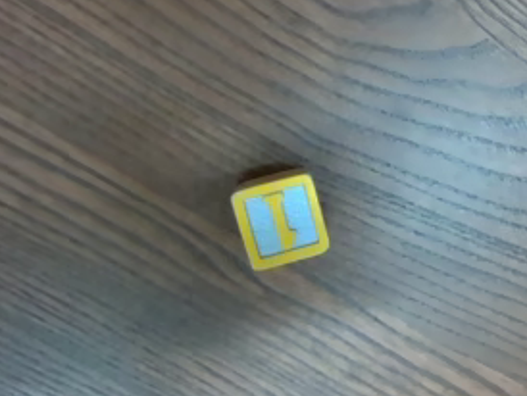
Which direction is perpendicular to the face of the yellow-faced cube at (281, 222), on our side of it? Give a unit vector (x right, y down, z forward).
(-0.03, 0.12, -0.99)
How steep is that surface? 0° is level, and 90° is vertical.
1°.
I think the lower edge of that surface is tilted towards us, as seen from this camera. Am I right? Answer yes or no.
No.
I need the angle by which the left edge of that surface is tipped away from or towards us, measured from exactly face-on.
0°.
